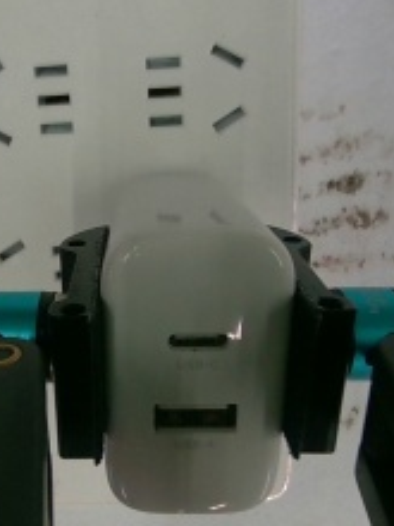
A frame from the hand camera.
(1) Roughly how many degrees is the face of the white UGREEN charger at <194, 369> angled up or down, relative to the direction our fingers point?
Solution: Up by 3°.
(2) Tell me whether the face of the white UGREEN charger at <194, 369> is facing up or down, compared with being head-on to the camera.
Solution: Down.
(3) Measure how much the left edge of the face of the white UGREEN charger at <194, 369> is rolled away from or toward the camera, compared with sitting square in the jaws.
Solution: Toward the camera by 1°.
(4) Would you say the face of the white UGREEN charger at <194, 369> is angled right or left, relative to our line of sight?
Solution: Right.
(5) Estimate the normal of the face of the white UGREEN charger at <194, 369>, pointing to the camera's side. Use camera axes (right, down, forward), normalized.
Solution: [0.15, 0.30, -0.94]
